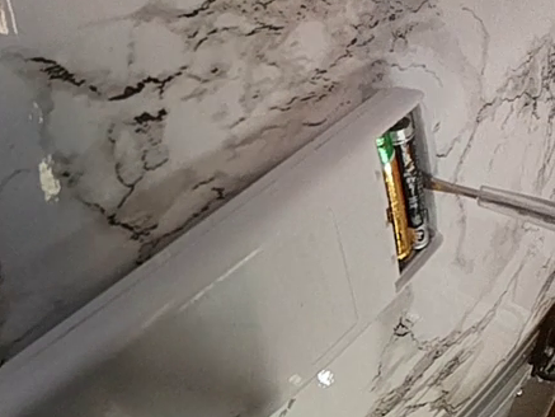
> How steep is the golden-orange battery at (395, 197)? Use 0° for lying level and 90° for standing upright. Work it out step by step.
Ends: upper (382, 134); lower (405, 260)
Axis, lower to upper (right, down, forward): (-0.31, -0.78, -0.54)
Up: (0.60, 0.26, -0.76)
Result: 1 deg
